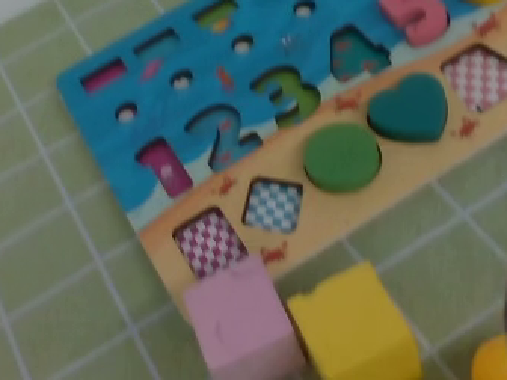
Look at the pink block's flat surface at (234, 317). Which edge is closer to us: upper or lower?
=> Lower
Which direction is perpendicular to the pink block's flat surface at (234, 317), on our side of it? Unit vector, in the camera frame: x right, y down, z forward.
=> [-0.23, -0.51, -0.83]
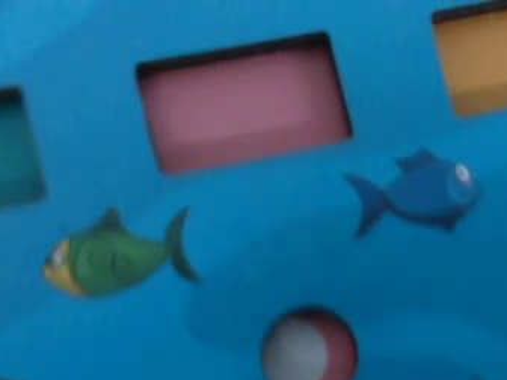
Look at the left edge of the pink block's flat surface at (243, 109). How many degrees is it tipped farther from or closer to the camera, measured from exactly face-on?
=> 1 deg closer
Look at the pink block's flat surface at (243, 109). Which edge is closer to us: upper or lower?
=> Lower
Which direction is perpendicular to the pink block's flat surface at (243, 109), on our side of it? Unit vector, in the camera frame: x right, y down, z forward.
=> [0.02, -0.21, -0.98]
